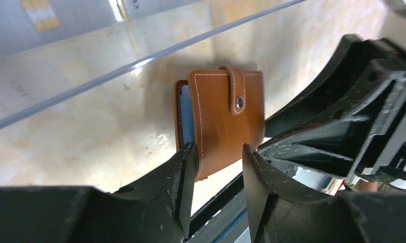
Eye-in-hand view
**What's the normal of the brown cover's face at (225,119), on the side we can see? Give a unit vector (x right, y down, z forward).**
(0.73, 0.02, -0.69)

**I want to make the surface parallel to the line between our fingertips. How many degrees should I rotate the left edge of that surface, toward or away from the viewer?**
Turn it 51 degrees away from the viewer

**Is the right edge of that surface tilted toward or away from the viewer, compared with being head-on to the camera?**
Away

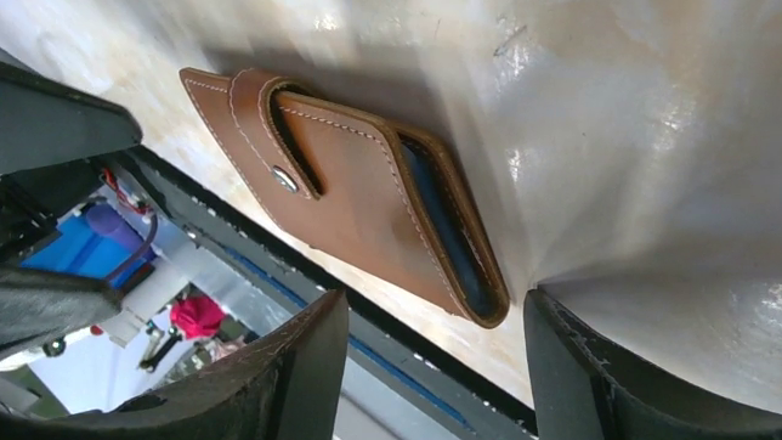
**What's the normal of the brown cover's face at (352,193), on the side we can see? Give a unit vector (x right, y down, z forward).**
(-0.63, 0.66, -0.41)

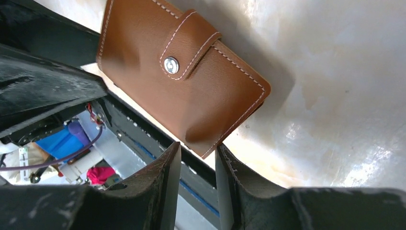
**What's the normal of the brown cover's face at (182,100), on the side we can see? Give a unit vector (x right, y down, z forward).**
(-0.45, 0.48, -0.75)

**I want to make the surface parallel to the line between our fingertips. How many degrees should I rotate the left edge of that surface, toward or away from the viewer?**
Turn it 27 degrees toward the viewer

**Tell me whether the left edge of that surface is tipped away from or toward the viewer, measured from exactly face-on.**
Away

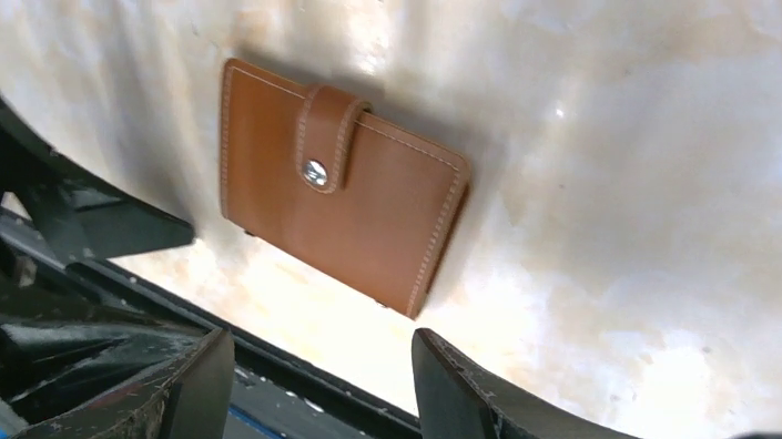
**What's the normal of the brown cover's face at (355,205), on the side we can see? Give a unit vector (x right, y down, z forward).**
(-0.47, 0.44, -0.76)

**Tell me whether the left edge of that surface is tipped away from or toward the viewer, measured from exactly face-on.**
Away

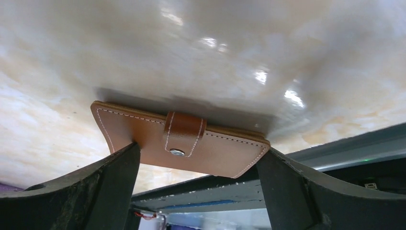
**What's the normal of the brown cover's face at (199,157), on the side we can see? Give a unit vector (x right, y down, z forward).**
(-0.12, 0.79, -0.60)

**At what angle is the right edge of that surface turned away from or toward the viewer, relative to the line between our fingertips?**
7 degrees toward

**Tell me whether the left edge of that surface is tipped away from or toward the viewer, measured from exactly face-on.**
Away

